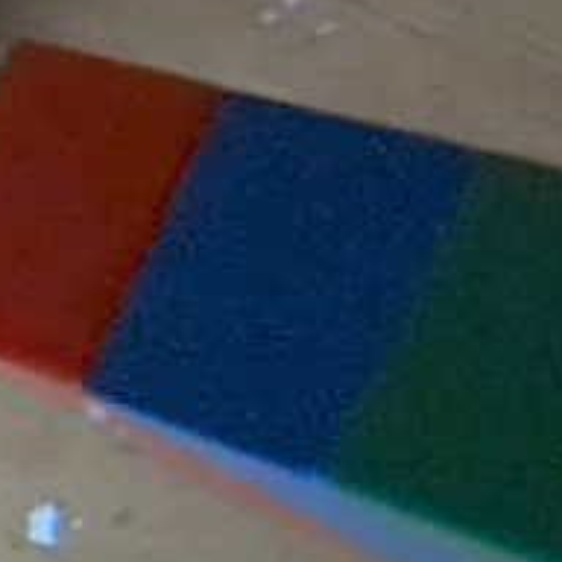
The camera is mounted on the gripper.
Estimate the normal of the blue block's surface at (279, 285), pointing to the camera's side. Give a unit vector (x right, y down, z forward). [-0.45, -0.28, -0.84]
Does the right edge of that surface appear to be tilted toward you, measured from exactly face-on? Yes
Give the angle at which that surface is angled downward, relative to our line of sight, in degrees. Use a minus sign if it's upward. -19
